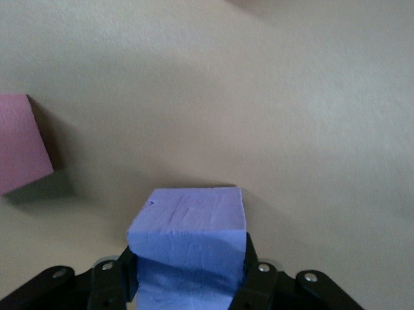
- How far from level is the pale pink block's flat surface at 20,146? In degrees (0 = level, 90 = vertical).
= 89 degrees
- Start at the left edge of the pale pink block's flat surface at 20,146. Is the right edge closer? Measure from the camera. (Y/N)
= N
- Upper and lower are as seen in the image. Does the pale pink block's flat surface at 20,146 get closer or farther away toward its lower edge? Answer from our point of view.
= Closer
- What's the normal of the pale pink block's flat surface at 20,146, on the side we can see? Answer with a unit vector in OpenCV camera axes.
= x=0.97, y=-0.17, z=-0.15
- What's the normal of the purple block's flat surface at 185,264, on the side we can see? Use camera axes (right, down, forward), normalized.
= x=-0.06, y=0.24, z=-0.97
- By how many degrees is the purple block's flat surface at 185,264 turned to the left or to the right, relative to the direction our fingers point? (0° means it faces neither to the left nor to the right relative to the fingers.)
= Left by 3 degrees
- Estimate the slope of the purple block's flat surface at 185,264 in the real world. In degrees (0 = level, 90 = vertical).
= 2 degrees
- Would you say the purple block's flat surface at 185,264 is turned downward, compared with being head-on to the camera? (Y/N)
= Y
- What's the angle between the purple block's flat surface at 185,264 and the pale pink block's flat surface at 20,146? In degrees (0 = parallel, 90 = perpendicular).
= 87 degrees
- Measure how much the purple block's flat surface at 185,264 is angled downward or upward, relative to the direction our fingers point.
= Down by 10 degrees
